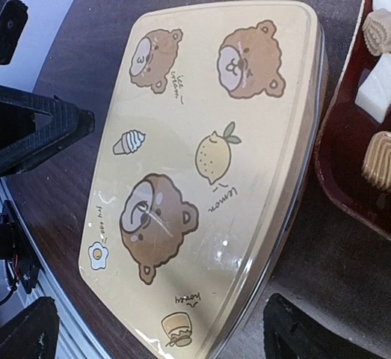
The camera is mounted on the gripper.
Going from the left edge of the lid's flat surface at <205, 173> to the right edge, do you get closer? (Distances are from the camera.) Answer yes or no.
yes
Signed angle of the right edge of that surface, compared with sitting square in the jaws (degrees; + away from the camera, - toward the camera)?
-38
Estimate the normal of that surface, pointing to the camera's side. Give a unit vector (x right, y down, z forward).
(-0.49, -0.07, -0.87)
